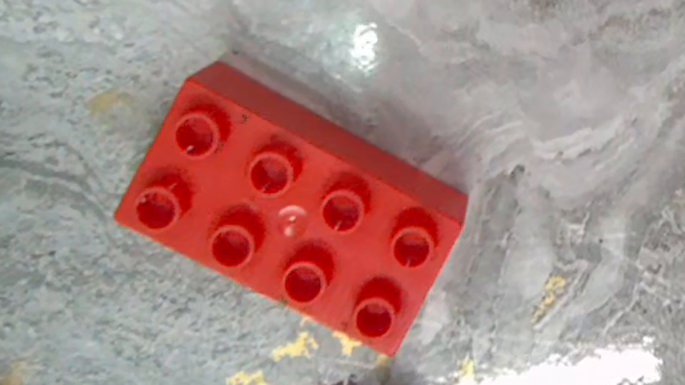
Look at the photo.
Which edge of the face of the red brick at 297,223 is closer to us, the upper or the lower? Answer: Upper
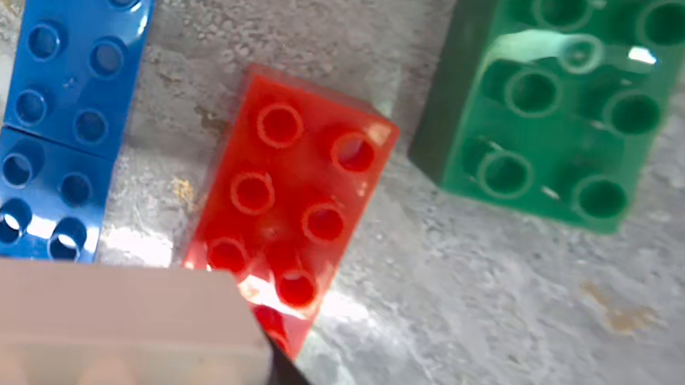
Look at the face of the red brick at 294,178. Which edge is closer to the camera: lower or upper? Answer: Upper
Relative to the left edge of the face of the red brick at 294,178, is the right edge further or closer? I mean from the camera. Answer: Further
